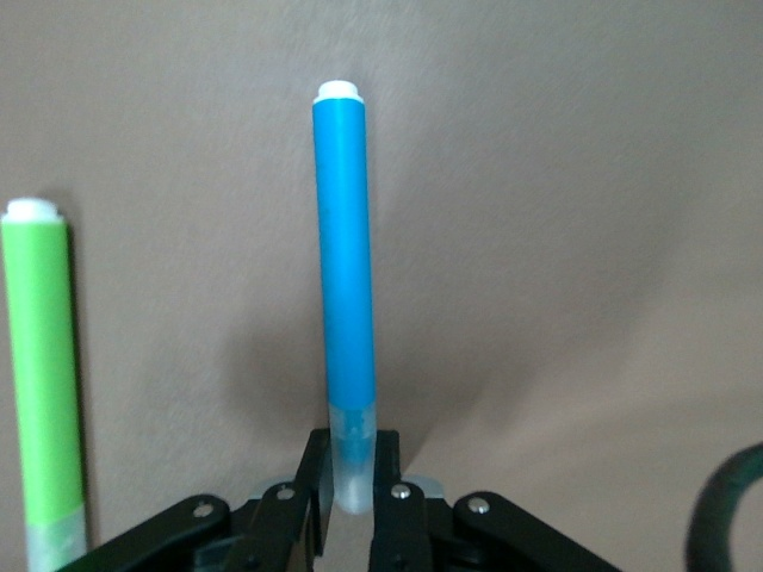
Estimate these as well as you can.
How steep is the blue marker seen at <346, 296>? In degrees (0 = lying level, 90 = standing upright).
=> 2°
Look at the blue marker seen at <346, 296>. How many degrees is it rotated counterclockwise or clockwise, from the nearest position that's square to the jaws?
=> Counterclockwise by 2°
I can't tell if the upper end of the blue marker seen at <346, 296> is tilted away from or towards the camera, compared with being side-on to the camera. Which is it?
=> Towards the camera
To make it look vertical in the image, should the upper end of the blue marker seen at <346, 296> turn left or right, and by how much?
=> Turn it right by 3°
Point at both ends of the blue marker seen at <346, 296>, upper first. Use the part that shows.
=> <336, 81> and <358, 513>
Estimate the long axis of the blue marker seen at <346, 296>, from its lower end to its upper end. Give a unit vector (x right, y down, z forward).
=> [-0.04, -0.99, -0.13]
